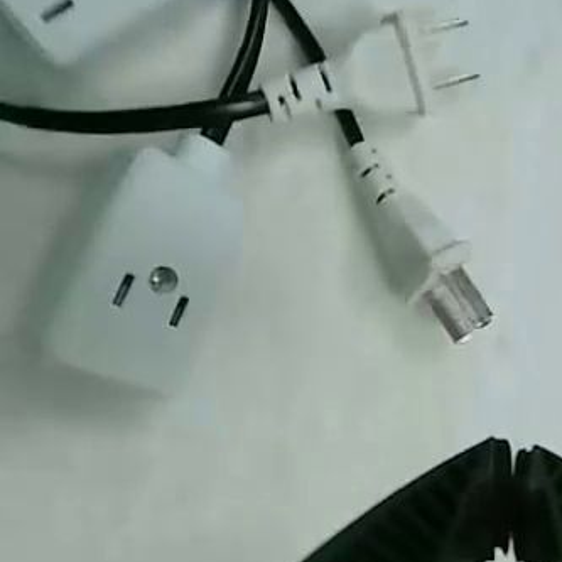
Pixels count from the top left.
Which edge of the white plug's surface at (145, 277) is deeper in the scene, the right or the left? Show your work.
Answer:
Normal (right, down, forward): x=0.41, y=0.07, z=-0.91
Result: right
